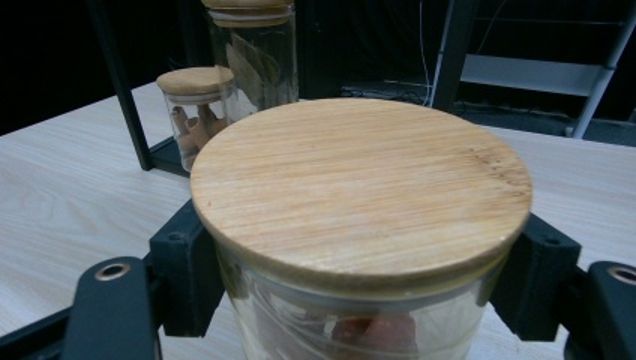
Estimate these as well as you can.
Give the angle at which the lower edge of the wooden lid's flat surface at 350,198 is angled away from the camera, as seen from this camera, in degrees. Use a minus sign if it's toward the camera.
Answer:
-51
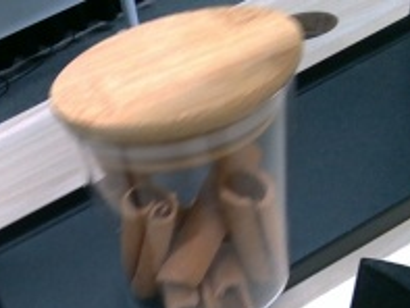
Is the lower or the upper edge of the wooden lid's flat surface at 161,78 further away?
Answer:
Upper
